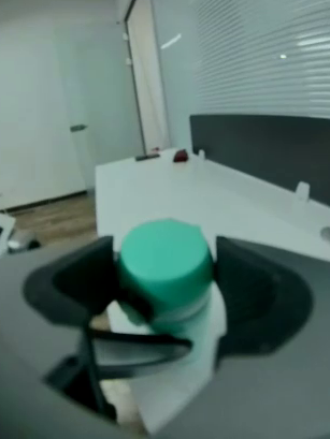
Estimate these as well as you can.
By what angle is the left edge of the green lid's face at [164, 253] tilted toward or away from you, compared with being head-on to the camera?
Away by 1°.
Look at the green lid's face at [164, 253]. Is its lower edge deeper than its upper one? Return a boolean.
False
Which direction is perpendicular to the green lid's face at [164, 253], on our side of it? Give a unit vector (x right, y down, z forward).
[-0.01, -0.72, -0.70]
